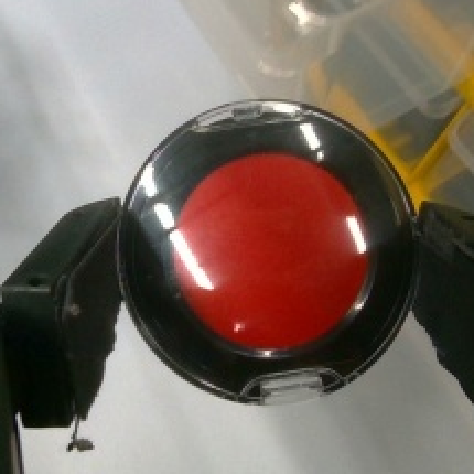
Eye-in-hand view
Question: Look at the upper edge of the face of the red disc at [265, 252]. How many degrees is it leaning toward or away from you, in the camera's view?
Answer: toward by 1 degree

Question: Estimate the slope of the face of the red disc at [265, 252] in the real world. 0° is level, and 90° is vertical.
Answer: 18 degrees

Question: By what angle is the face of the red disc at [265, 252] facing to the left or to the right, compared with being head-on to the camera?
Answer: right by 5 degrees

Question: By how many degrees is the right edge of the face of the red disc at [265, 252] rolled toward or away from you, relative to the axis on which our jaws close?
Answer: toward by 1 degree

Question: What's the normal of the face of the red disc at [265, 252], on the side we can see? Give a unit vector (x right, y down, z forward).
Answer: (0.03, -0.01, -1.00)

